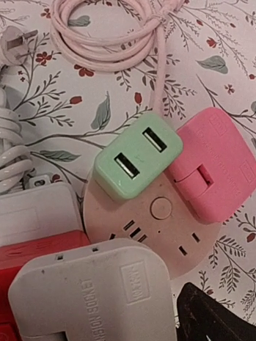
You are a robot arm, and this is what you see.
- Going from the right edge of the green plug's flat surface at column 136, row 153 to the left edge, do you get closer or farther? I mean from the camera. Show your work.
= Normal (right, down, forward): x=0.12, y=-0.15, z=-0.98
Result: Closer
